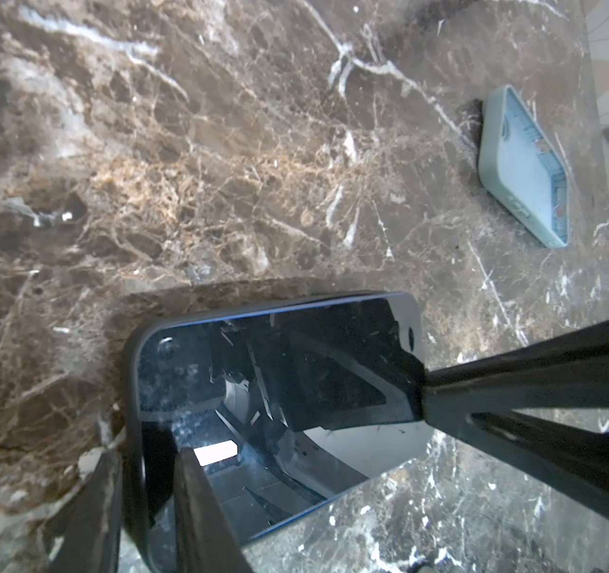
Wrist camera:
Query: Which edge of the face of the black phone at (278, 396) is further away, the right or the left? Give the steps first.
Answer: Normal (right, down, forward): [0.77, -0.02, -0.64]
Result: right
